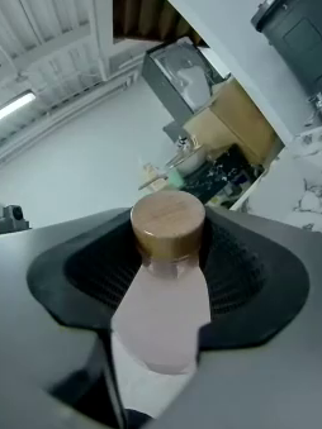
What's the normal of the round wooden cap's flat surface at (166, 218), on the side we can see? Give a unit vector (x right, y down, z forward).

x=-0.05, y=-0.58, z=-0.81

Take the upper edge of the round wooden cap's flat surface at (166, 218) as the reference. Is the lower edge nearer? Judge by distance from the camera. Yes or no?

Yes

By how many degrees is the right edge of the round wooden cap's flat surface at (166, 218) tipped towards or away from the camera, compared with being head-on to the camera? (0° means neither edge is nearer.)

3° towards

